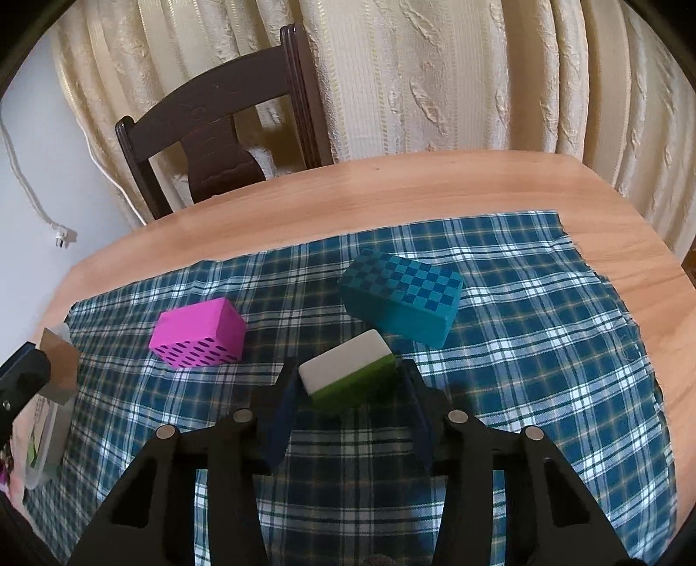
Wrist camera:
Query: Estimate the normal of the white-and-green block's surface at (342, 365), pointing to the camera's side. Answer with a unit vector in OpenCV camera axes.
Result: [-0.15, -0.67, -0.73]
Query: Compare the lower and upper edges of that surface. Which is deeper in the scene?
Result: the upper edge
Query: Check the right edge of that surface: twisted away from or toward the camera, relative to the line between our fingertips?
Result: toward the camera
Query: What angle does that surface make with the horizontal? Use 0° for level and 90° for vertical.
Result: 3°
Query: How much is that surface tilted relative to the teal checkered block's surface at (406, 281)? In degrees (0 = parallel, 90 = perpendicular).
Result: 3°
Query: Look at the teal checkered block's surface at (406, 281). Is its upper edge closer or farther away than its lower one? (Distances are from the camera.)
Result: farther away
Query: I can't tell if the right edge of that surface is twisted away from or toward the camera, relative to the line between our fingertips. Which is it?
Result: toward the camera
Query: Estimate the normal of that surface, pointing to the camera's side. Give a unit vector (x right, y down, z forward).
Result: [-0.19, -0.68, -0.71]
